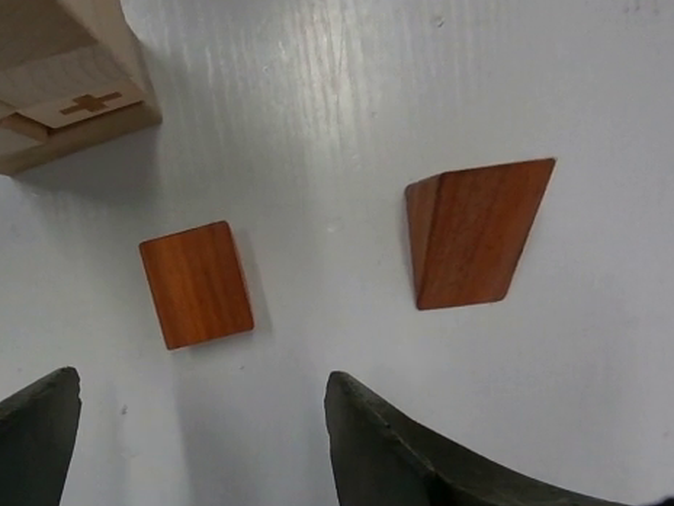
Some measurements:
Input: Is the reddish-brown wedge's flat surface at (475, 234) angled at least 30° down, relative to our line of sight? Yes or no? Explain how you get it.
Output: Normal (right, down, forward): (0.14, 0.74, -0.66)
Result: Yes
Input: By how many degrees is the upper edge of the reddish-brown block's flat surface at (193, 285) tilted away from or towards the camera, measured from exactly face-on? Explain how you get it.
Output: Normal (right, down, forward): (0.10, 0.03, -0.99)
Result: Towards the camera by 5°
